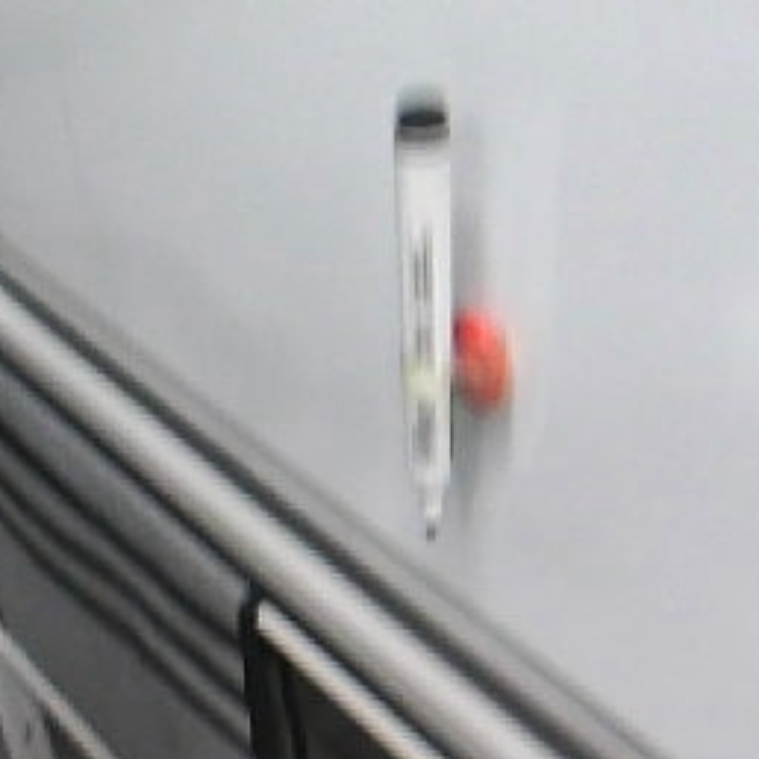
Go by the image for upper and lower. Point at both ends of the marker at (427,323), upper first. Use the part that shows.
(422,92) and (431,536)

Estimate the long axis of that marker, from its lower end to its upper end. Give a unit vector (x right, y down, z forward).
[-0.04, -0.77, -0.64]

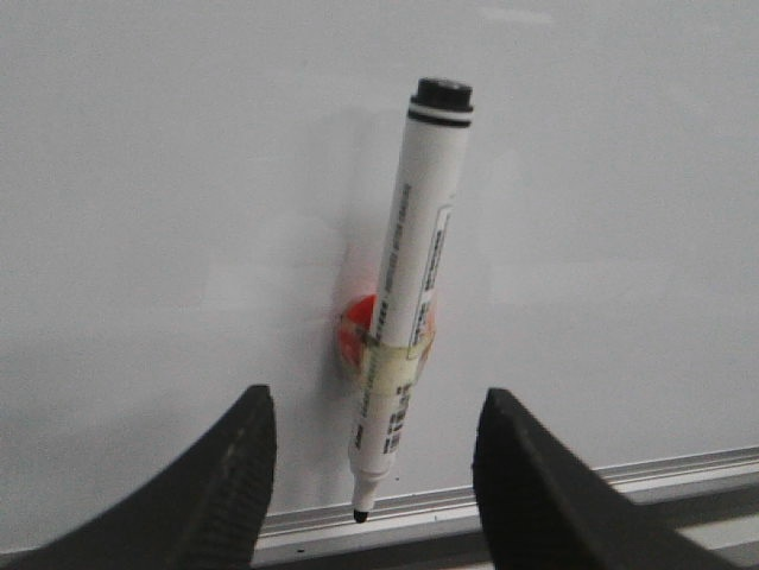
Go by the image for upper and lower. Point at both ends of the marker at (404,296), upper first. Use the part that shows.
(446,80) and (361,522)

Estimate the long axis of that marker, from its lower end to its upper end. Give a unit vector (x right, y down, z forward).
[0.15, -0.89, -0.42]

